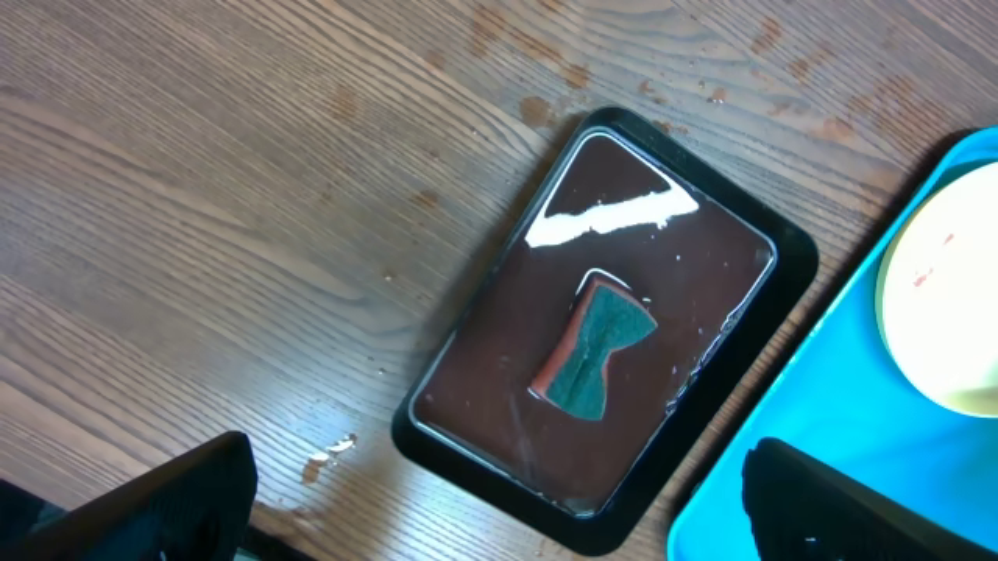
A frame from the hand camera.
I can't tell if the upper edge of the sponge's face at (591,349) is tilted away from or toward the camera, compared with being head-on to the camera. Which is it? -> Toward.
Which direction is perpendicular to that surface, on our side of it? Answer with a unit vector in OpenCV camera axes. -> [0.01, 0.15, -0.99]
